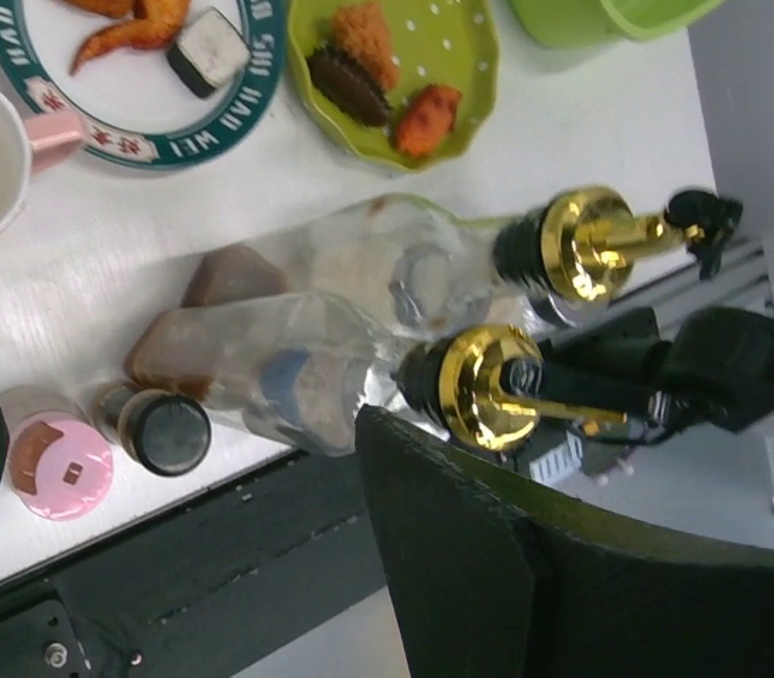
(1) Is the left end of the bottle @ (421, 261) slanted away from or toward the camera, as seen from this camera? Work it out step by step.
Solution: Ends: left (182, 265); right (738, 256)
Axis, right to left (right, down, forward): (-0.71, -0.10, 0.70)
Result: away
